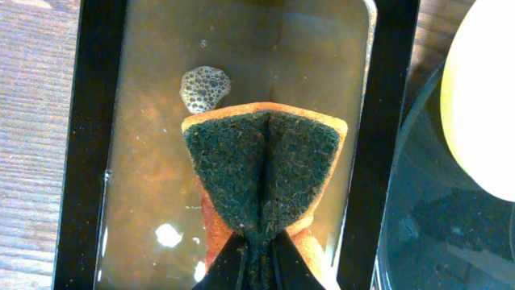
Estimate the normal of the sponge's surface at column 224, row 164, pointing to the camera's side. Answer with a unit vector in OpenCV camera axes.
(0.04, -0.09, -1.00)

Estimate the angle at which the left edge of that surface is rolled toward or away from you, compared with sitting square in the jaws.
toward by 2°

